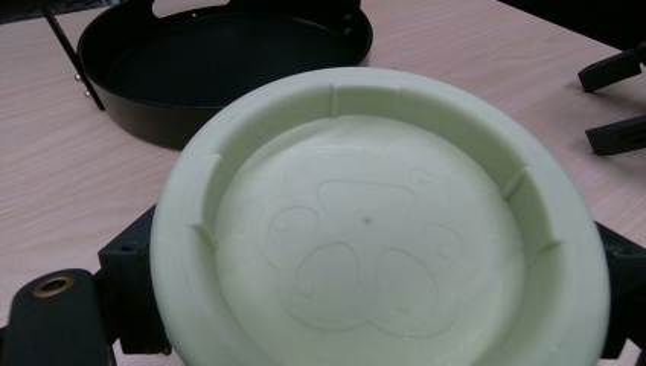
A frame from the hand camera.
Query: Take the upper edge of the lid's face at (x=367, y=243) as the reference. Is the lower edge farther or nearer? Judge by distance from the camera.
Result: Nearer
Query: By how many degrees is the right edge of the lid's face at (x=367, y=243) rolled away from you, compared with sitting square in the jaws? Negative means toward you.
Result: 1
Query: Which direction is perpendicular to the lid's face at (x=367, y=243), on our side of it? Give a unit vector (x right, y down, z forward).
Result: (0.02, -0.54, -0.84)
